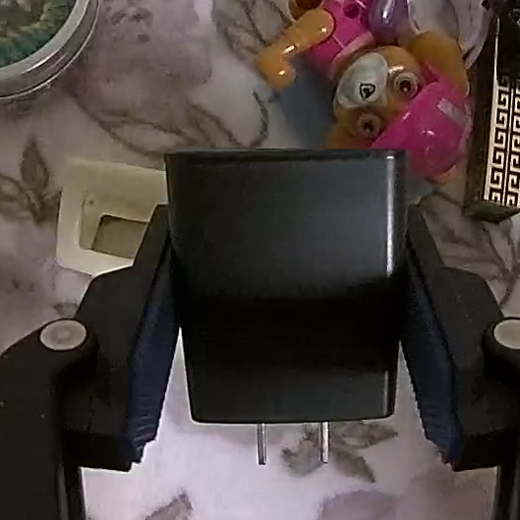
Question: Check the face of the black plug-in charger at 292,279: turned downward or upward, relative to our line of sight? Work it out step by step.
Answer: Normal (right, down, forward): (-0.06, 0.25, -0.97)
Result: down

